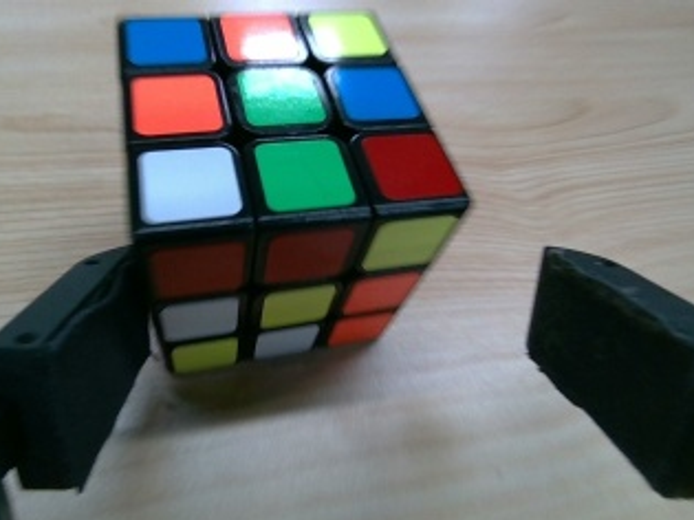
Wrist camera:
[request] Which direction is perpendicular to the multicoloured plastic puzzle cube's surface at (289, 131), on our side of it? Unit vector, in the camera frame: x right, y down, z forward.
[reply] (0.21, -0.49, -0.84)
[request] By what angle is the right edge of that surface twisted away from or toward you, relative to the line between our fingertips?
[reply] away by 7 degrees
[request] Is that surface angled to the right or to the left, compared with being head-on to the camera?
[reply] right
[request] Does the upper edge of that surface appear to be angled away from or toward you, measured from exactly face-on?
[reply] away
